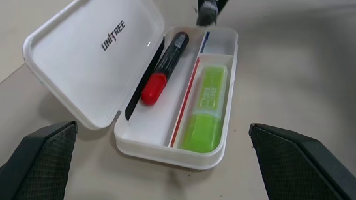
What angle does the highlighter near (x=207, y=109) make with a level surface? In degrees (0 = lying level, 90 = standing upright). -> 1 degree
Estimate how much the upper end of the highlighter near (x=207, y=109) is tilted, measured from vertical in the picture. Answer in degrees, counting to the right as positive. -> 13
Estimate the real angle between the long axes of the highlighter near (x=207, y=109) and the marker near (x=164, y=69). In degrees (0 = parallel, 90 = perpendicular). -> 4 degrees
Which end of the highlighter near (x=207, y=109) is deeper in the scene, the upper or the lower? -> upper
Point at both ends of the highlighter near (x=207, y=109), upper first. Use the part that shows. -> (x=218, y=64) and (x=197, y=152)
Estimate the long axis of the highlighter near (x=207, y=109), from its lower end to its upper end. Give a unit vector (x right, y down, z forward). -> [0.23, -0.64, 0.73]
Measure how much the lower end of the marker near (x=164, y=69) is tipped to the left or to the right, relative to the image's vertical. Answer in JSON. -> {"direction": "left", "degrees": 29}
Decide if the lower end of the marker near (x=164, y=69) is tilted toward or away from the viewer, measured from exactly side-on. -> toward
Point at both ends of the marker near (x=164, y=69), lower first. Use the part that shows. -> (x=144, y=103) and (x=185, y=32)
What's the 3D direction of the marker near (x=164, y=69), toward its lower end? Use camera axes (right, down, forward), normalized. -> [-0.29, 0.65, -0.70]
